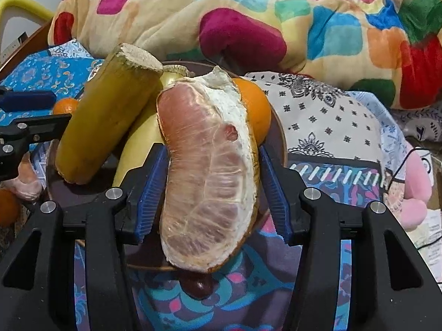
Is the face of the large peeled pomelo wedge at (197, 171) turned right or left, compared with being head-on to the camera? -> left
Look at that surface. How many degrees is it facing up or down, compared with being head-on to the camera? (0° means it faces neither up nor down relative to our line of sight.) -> up by 3°
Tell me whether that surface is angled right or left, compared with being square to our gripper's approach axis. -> left
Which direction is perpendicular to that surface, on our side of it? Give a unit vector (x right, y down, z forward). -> [-0.34, -0.06, -0.94]
